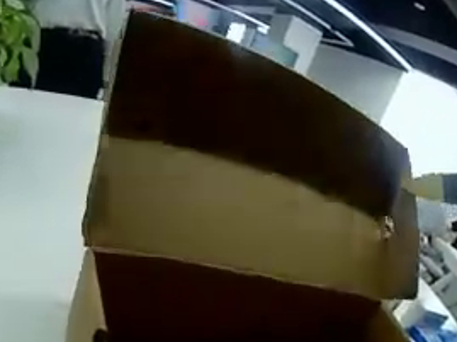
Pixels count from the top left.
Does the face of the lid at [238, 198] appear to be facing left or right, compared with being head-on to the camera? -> right
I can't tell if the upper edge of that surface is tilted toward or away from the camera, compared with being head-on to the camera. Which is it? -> away
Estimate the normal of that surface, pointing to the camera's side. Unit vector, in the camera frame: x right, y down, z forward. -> [0.52, -0.27, -0.81]
